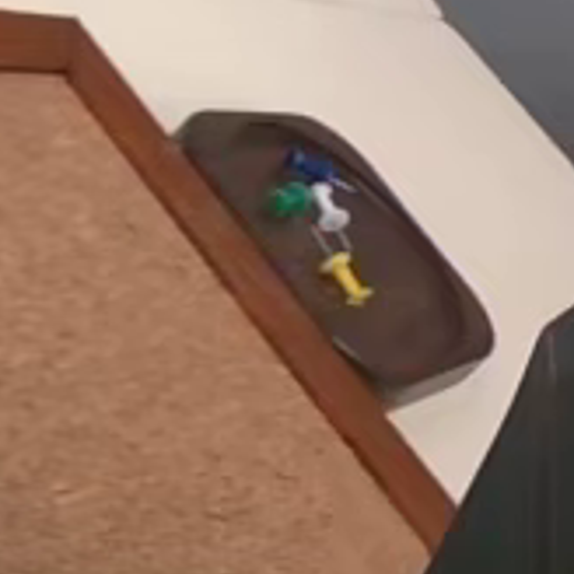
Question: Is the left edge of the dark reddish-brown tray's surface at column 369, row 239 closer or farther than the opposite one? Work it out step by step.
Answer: Normal (right, down, forward): x=0.66, y=-0.62, z=-0.43
Result: Closer.

